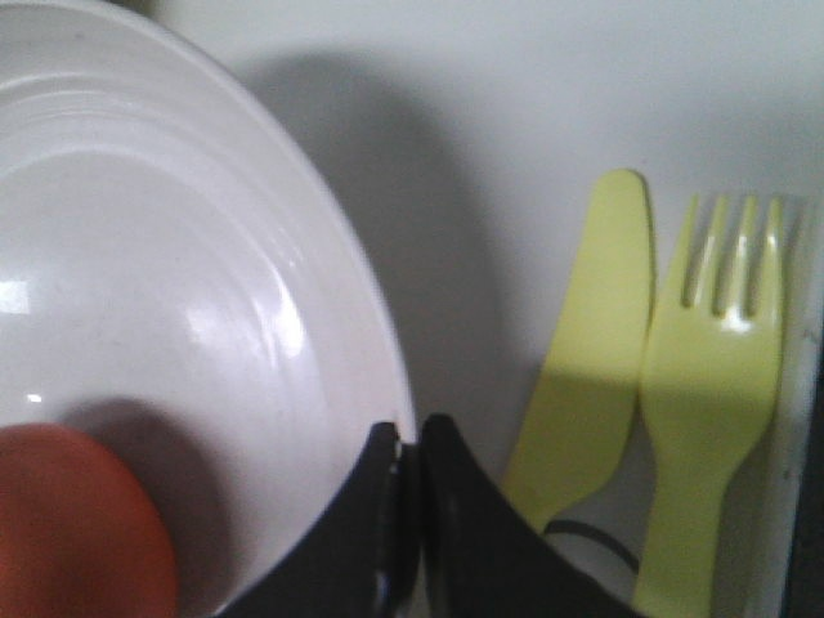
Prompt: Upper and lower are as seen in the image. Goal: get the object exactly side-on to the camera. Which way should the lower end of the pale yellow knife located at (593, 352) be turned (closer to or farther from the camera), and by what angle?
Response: turn it farther from the camera by 4°

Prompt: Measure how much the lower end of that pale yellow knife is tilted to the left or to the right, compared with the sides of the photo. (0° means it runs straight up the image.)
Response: left by 14°

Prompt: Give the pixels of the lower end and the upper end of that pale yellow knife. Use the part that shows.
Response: (548, 534) and (640, 172)

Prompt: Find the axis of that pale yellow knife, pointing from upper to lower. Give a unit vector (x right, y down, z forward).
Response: [-0.27, 0.96, -0.06]

